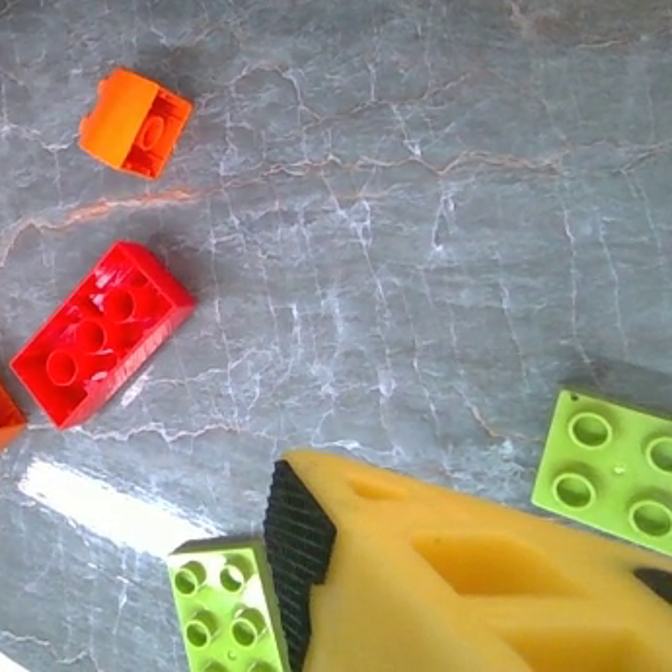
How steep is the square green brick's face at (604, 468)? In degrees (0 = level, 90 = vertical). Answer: 3 deg
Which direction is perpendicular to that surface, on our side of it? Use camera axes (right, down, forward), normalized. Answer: (-0.24, 0.06, -0.97)
